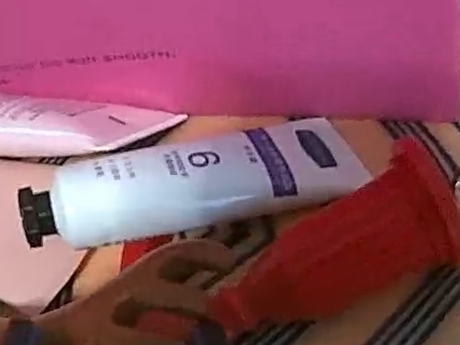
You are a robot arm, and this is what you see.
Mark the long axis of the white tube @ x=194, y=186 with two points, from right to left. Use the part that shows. x=366, y=153 and x=21, y=219
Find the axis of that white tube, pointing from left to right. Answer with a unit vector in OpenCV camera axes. (0.93, -0.17, 0.33)
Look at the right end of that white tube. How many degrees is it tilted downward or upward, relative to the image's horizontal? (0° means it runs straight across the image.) 11 degrees upward
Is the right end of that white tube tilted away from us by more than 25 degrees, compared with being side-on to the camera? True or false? False
